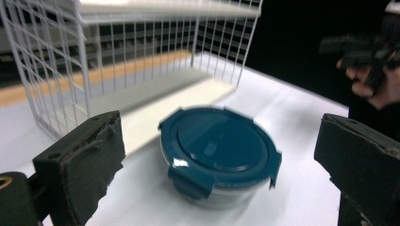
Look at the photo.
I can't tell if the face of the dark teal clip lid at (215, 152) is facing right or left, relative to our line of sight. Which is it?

right

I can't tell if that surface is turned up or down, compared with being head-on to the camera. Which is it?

up

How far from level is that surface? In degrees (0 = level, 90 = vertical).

0 degrees

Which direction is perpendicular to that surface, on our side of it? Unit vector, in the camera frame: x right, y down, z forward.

[0.18, -0.82, -0.54]

